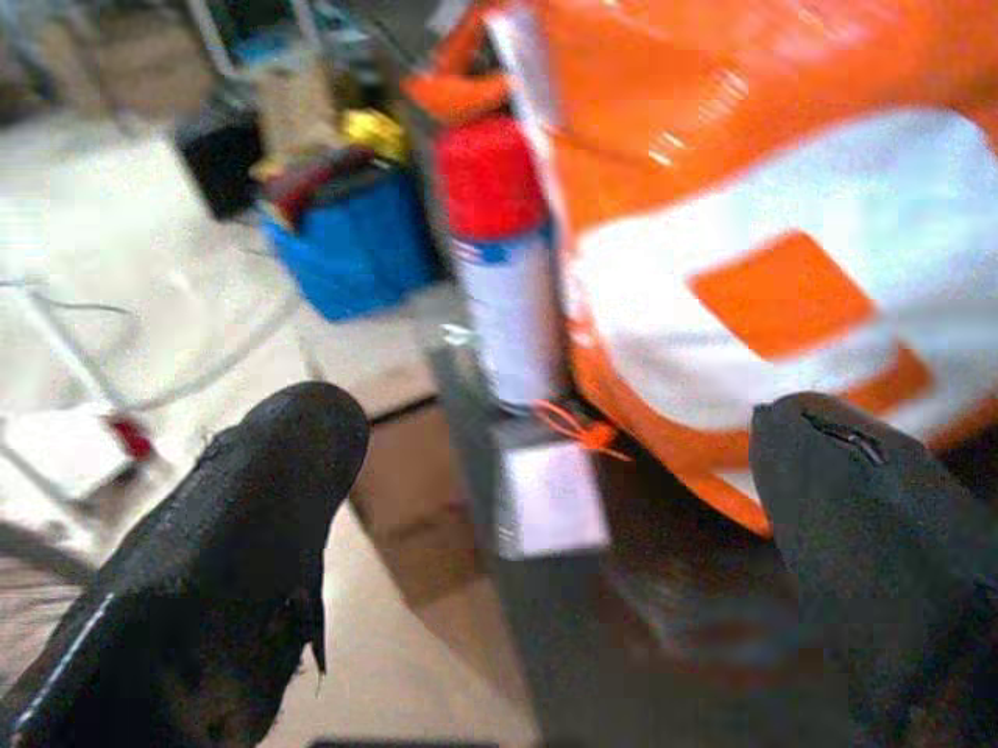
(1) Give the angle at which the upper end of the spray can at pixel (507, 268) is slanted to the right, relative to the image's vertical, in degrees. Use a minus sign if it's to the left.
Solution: -11
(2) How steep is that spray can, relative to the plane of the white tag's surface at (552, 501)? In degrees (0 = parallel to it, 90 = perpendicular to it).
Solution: 88 degrees
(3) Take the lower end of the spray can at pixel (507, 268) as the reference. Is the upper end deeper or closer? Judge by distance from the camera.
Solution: closer
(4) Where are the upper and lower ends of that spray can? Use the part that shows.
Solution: (477, 120) and (534, 407)
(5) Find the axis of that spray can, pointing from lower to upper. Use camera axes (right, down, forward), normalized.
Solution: (-0.18, -0.74, -0.65)
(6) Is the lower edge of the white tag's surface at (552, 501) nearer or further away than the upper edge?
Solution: nearer
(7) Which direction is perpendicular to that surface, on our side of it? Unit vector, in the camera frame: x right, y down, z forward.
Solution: (-0.16, -0.72, -0.68)
